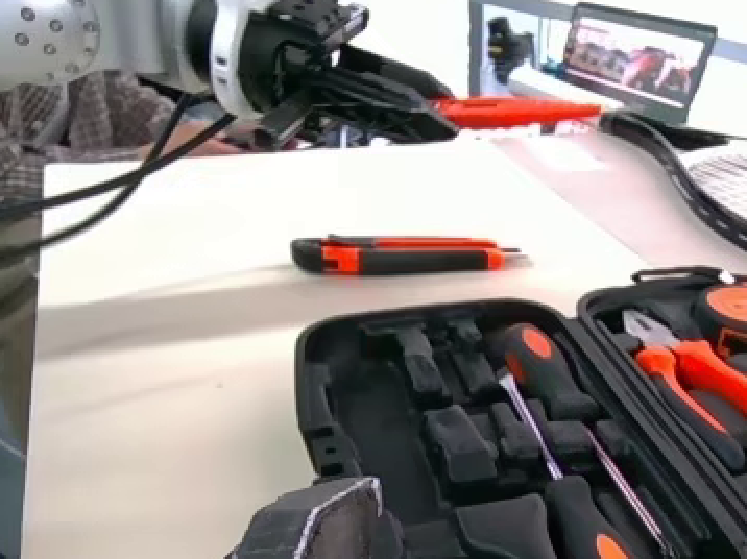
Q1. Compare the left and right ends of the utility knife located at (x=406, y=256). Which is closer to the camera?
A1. the left end

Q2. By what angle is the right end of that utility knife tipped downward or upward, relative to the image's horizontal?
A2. upward by 1 degree

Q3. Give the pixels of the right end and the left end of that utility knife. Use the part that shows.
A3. (x=518, y=254) and (x=291, y=258)

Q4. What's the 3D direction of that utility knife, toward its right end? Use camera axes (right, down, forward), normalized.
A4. (0.99, -0.04, 0.13)

